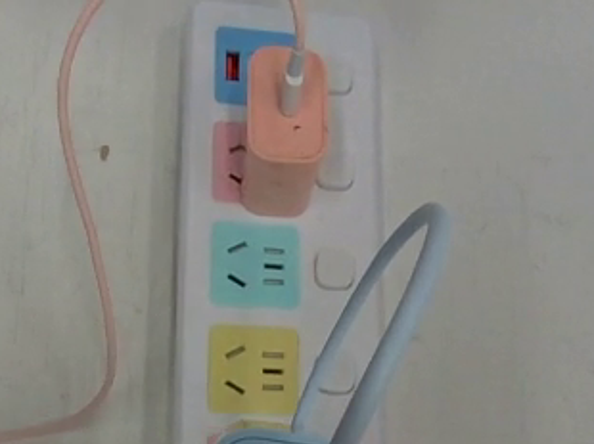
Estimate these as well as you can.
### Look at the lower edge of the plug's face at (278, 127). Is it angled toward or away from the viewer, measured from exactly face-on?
toward the viewer

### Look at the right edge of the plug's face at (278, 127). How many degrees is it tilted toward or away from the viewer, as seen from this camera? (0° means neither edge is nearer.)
1° away from the viewer

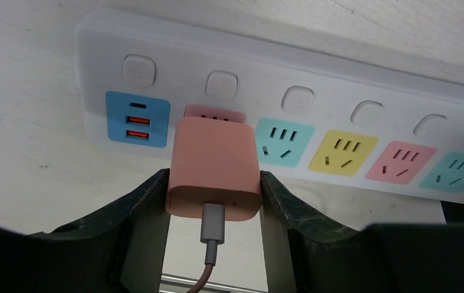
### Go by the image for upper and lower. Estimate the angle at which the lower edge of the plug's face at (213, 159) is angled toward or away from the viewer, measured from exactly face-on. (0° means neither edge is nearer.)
38° toward the viewer

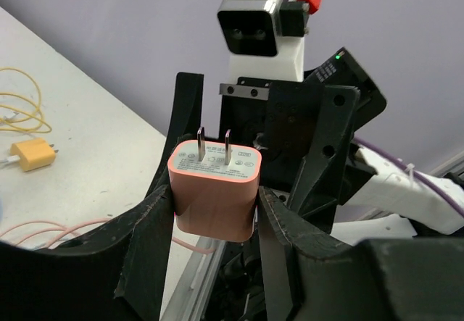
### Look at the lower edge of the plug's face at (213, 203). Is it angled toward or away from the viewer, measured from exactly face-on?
away from the viewer

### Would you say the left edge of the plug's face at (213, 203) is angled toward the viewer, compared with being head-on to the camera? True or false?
false

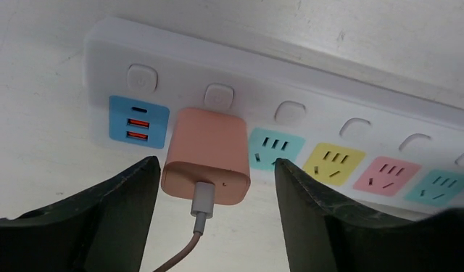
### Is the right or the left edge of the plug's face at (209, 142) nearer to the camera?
the left edge

